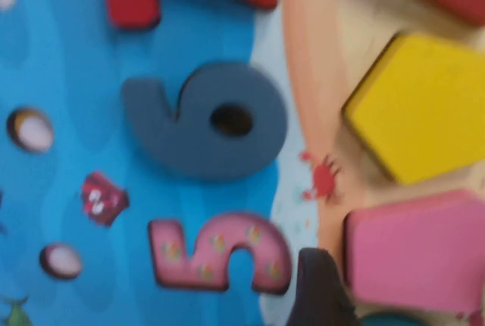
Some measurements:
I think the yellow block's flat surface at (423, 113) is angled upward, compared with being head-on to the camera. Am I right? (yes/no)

No.

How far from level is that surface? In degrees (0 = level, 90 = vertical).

1 degree.

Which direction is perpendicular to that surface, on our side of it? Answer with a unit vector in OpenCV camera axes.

[-0.08, 0.28, -0.96]

